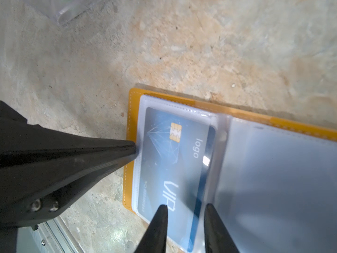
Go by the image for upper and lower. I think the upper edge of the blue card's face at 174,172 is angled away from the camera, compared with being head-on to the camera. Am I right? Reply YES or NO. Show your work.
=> Normal (right, down, forward): [-0.60, 0.14, -0.78]
Result: NO
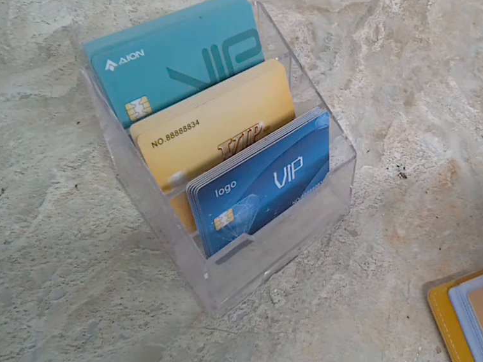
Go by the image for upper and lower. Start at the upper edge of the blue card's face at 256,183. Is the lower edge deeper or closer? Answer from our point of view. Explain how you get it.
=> Normal (right, down, forward): [0.58, 0.49, -0.65]
Result: deeper
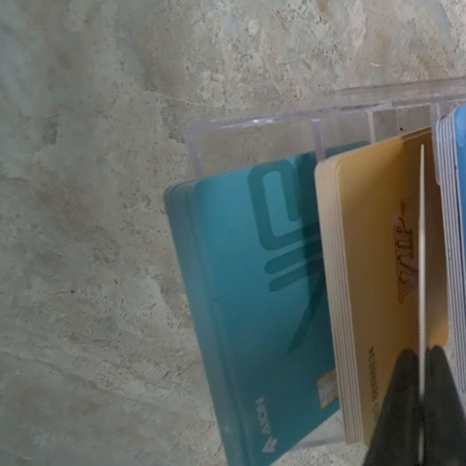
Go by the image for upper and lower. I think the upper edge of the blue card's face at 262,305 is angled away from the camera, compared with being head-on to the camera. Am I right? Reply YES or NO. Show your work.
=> Normal (right, down, forward): [0.25, 0.25, -0.94]
Result: NO
